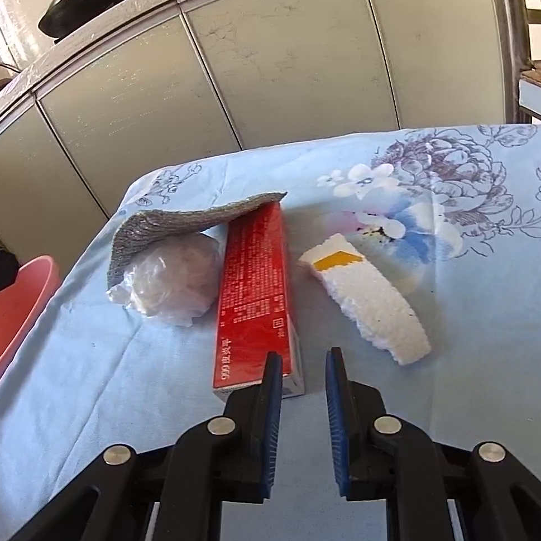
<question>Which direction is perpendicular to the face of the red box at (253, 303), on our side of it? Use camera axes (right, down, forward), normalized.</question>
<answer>x=-0.36, y=-0.66, z=-0.66</answer>
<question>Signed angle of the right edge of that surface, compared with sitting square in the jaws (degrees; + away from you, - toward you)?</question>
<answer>-17</answer>
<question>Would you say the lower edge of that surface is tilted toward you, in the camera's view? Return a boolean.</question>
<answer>True</answer>
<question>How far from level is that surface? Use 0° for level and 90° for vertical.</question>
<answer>1°.</answer>
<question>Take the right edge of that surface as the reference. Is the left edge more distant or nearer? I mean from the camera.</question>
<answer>More distant.</answer>
